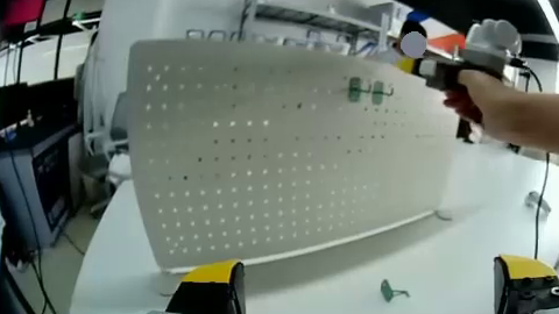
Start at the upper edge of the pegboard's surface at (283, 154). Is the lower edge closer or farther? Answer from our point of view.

farther

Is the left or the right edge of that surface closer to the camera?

the left edge

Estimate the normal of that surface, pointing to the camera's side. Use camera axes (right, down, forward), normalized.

(0.29, 0.29, -0.91)

